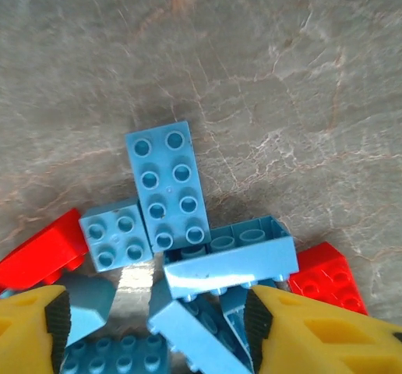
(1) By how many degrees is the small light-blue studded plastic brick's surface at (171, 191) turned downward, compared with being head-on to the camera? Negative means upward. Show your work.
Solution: Normal (right, down, forward): [0.09, 0.21, -0.97]
Result: 13
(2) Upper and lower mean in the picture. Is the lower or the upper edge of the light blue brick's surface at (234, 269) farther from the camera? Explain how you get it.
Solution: Normal (right, down, forward): [0.10, 0.23, -0.97]
Result: The lower edge
